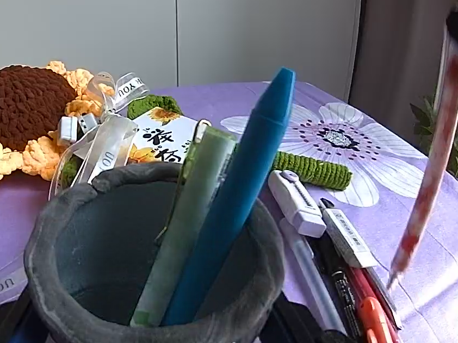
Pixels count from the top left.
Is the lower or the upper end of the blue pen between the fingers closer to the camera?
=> Upper.
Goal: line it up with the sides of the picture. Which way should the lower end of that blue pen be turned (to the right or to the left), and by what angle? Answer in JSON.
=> {"turn": "right", "degrees": 24}
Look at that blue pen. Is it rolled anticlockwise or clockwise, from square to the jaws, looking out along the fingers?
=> Clockwise.
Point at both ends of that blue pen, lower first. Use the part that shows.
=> 170,329 and 288,69
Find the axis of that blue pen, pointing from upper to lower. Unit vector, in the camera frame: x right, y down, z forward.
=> x=-0.37, y=0.87, z=0.31
